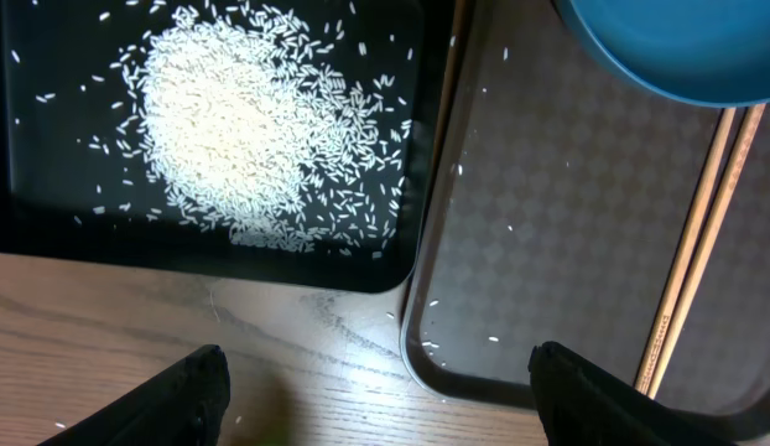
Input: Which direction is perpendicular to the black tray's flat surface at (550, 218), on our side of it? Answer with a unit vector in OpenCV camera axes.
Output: (0.05, 0.20, -0.98)
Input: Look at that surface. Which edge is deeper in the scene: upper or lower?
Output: the lower edge
